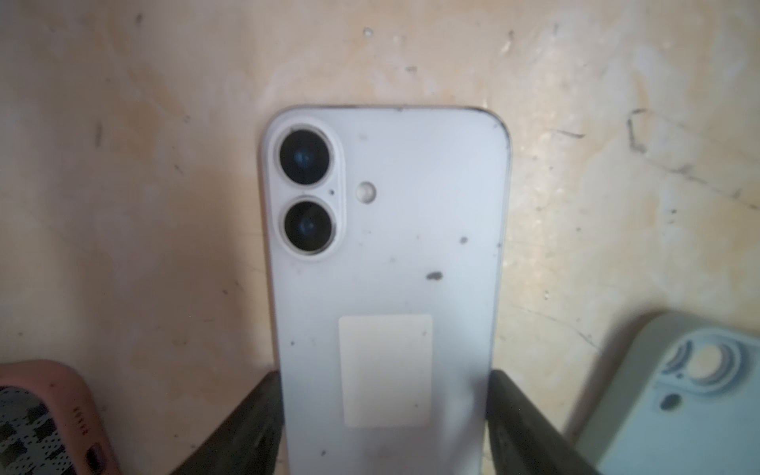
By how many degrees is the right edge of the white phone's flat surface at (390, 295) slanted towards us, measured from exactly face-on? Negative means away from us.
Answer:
-3
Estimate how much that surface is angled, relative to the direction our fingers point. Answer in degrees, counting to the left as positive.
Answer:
-1
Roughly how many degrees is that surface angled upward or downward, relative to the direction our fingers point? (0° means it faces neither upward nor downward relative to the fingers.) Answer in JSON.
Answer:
{"direction": "up", "degrees": 13}
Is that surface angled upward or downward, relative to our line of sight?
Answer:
Down.
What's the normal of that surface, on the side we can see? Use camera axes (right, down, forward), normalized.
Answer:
x=0.00, y=0.24, z=-0.97
